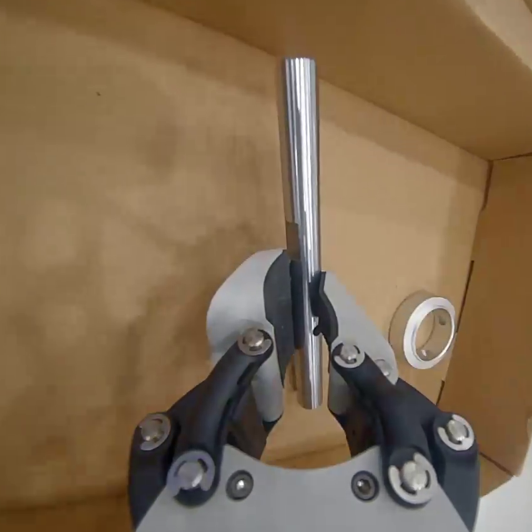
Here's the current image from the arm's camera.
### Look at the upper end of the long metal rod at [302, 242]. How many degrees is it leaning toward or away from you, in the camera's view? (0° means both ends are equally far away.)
20 degrees toward

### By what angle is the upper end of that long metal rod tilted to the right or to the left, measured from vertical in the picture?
2 degrees left

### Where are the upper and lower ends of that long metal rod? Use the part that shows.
[295, 57] and [309, 408]

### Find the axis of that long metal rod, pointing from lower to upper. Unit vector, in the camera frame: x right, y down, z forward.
x=-0.08, y=-0.94, z=-0.32

